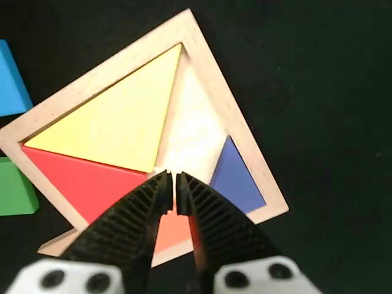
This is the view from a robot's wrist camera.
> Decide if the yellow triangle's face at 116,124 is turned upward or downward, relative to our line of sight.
Down.
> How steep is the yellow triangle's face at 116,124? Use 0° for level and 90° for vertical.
1 degree.
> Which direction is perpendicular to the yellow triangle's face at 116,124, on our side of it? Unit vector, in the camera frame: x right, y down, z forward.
x=0.02, y=0.41, z=-0.91
